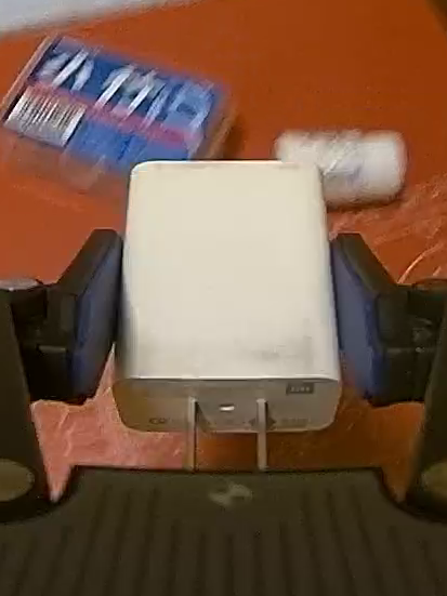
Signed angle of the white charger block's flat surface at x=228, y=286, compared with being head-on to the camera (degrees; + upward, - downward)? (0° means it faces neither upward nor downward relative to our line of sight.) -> 34
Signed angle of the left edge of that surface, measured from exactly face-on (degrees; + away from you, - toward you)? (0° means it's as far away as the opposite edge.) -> 4
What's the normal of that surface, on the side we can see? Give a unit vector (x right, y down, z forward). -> [-0.06, -0.54, -0.84]
